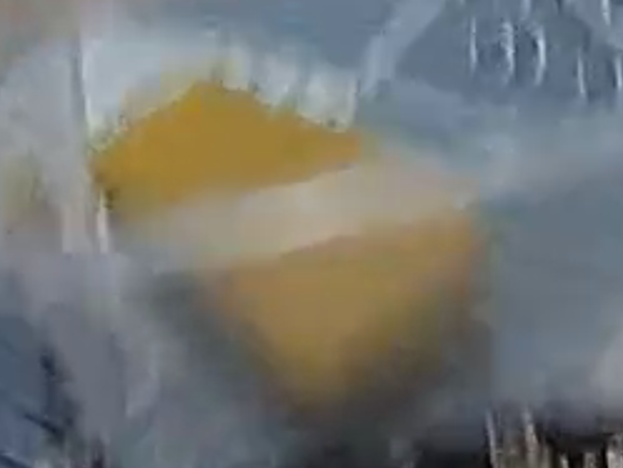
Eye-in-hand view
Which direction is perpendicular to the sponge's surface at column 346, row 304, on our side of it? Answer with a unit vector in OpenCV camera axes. x=0.21, y=0.78, z=-0.59
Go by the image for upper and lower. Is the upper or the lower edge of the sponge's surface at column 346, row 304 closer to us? upper
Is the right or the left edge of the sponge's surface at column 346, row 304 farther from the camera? right
